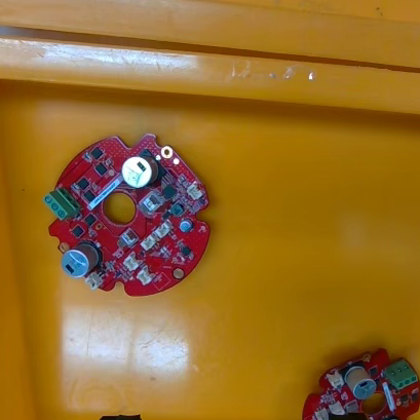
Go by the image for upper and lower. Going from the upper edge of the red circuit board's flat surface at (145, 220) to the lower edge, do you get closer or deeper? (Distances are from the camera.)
Deeper
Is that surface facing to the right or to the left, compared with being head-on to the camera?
Left
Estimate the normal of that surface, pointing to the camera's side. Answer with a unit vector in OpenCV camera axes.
x=-0.15, y=0.17, z=-0.98
